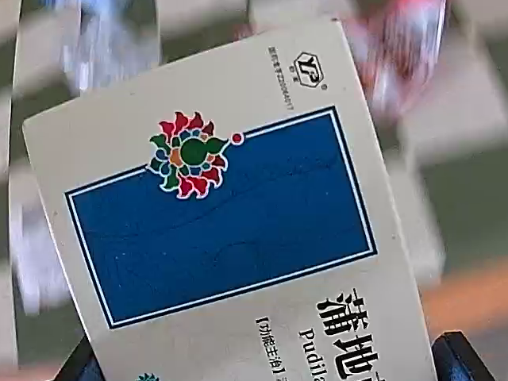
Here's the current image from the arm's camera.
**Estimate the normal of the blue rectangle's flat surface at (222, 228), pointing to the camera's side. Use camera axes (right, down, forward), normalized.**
(-0.03, 0.02, -1.00)

